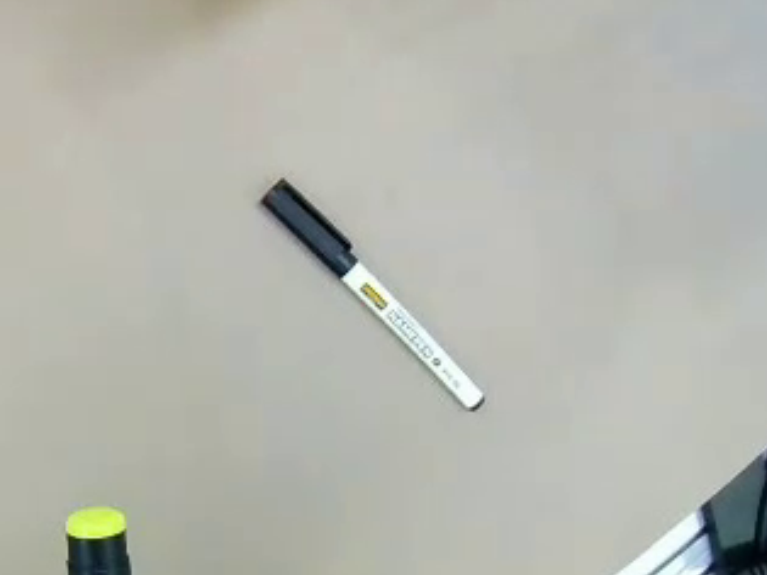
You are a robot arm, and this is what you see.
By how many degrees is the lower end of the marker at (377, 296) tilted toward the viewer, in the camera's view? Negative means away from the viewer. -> -11
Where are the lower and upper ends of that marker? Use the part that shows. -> (478, 408) and (270, 190)
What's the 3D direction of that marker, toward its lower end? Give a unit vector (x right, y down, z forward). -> x=0.68, y=0.71, z=0.18
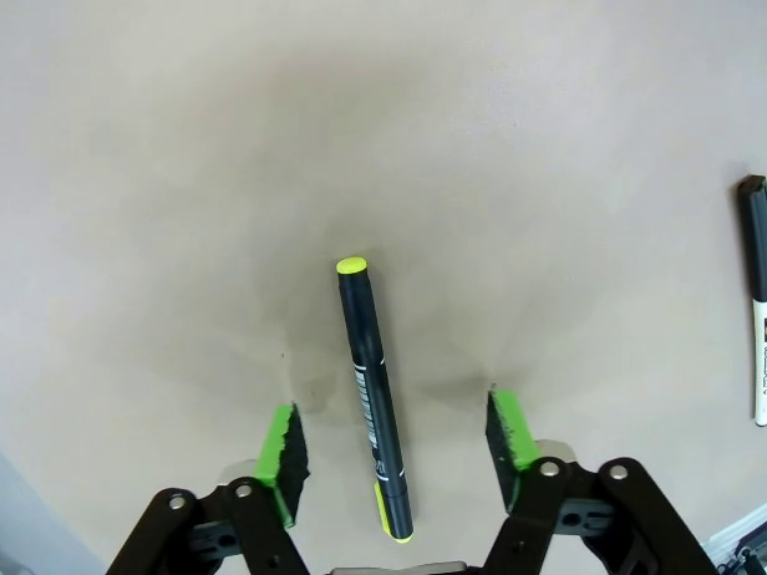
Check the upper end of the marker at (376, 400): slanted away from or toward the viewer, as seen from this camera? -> toward
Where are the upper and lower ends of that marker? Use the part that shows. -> (350, 257) and (402, 542)
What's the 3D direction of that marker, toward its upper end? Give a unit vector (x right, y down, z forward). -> x=-0.14, y=-0.92, z=-0.37
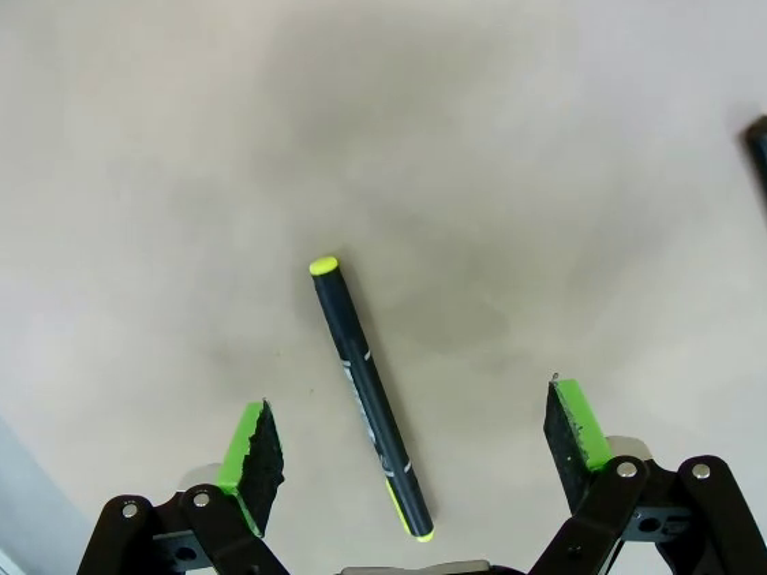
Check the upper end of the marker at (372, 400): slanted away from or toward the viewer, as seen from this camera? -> toward
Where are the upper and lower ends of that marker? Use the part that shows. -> (322, 258) and (425, 541)
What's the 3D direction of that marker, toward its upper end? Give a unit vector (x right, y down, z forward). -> x=-0.28, y=-0.89, z=-0.35
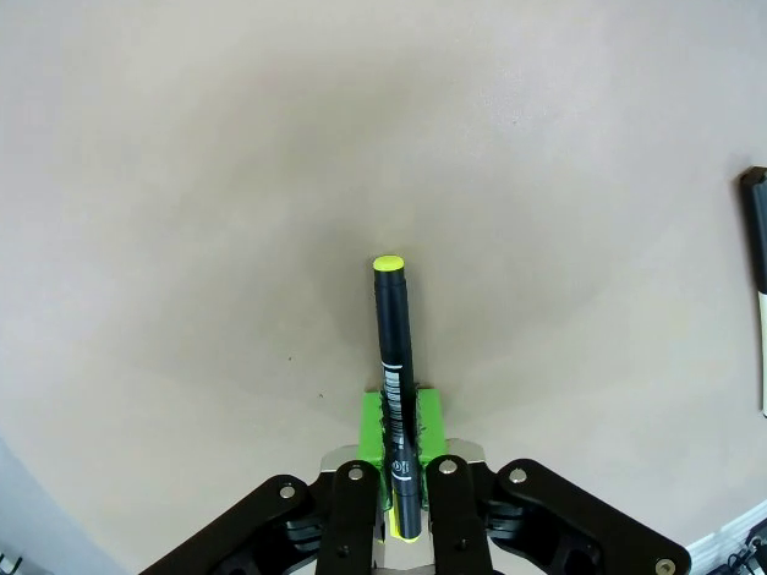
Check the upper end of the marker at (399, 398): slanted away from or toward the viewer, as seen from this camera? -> toward
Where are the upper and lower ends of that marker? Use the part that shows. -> (386, 255) and (410, 540)
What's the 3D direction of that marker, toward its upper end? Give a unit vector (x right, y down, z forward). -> x=-0.09, y=-0.98, z=-0.20
